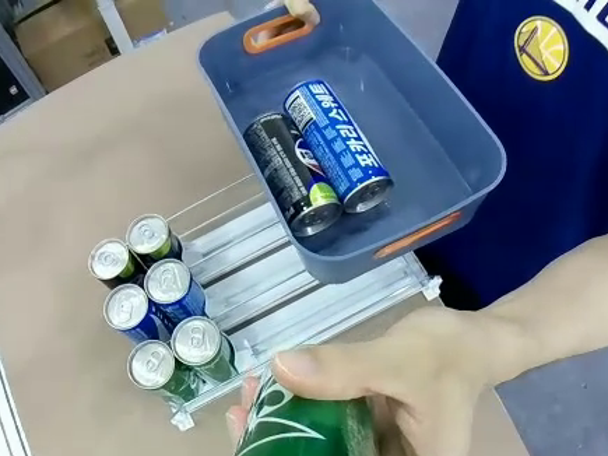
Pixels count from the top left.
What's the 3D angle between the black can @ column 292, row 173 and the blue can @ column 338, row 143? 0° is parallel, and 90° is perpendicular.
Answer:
2°.
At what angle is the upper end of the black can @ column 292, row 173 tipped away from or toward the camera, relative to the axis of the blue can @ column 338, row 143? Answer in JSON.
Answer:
{"direction": "toward", "degrees": 1}
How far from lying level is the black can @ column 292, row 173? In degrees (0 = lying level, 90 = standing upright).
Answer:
1°.
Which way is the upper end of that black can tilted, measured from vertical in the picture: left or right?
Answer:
Left.
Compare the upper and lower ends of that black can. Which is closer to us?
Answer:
Lower.
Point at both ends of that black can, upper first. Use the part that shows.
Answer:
column 260, row 117 and column 323, row 230
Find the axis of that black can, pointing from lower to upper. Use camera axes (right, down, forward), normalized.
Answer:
x=-0.42, y=-0.81, z=0.42
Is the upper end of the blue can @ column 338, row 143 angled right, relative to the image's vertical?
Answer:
No.
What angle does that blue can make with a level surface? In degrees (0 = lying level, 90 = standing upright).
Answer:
0°.
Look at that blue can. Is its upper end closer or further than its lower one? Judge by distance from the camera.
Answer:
Further.
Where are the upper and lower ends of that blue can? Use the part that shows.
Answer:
column 300, row 83 and column 375, row 205
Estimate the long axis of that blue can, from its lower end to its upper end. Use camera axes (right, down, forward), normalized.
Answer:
x=-0.40, y=-0.80, z=0.44
